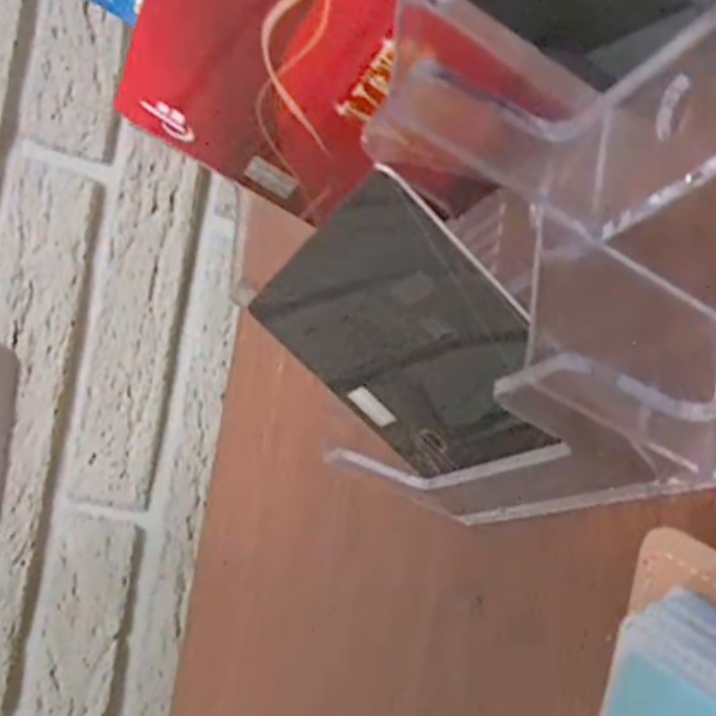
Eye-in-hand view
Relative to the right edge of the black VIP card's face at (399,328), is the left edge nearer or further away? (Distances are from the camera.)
further away
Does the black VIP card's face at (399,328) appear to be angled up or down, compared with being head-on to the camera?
down
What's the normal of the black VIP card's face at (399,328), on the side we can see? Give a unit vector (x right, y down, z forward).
[-0.61, 0.72, -0.32]
